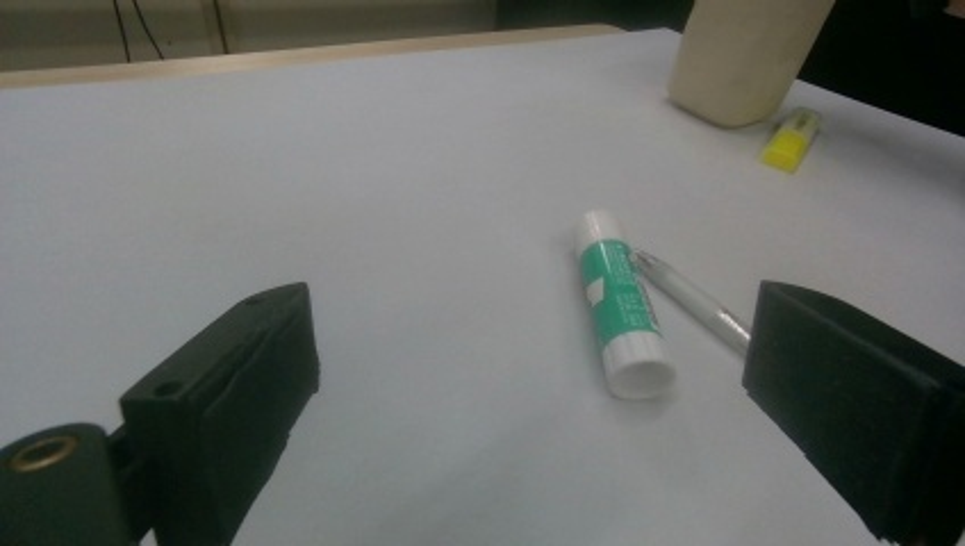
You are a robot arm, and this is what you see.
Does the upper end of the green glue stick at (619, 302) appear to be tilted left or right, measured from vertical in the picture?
left
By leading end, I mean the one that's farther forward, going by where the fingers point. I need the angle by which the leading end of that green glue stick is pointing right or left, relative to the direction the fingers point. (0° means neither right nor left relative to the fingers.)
left by 1°
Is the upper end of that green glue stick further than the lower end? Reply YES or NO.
YES
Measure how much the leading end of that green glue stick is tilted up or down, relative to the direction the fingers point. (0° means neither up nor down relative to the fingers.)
up by 25°
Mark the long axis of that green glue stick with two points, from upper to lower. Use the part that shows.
(591, 211) and (648, 397)
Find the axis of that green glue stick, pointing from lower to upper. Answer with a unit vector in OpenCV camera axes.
(-0.01, -0.67, 0.74)
